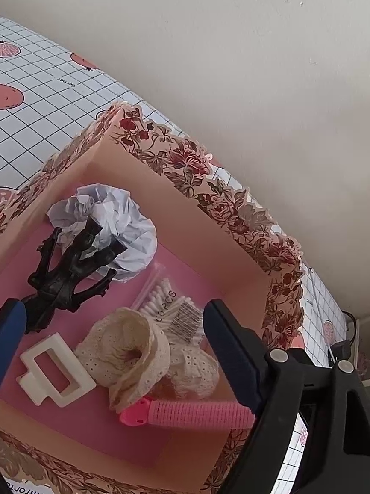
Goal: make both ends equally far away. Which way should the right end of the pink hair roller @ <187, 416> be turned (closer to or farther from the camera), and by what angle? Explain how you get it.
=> Ends: right <255, 415>; left <120, 408>
Axis, left to right (right, down, forward): [0.96, -0.16, -0.25]
Result: turn it farther from the camera by 15 degrees
